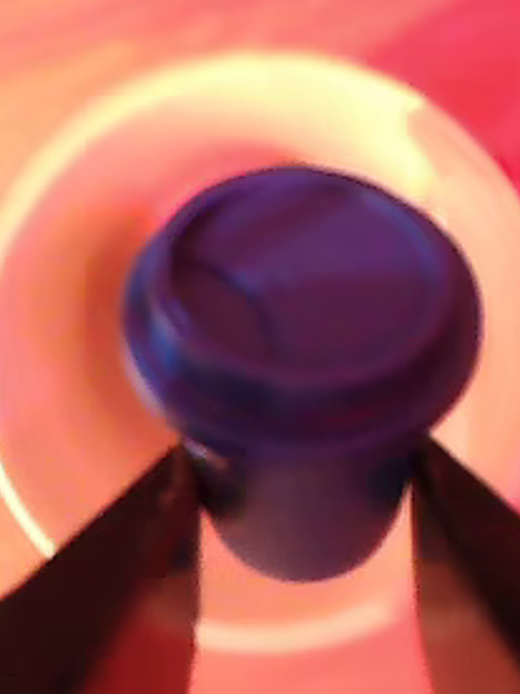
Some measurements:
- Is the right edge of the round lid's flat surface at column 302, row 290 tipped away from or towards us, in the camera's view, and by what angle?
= away from us by 4 degrees
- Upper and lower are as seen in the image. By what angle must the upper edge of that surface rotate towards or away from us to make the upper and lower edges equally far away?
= turn it towards us by 34 degrees
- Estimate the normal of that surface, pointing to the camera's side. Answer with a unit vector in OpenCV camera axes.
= x=0.02, y=-0.51, z=-0.86
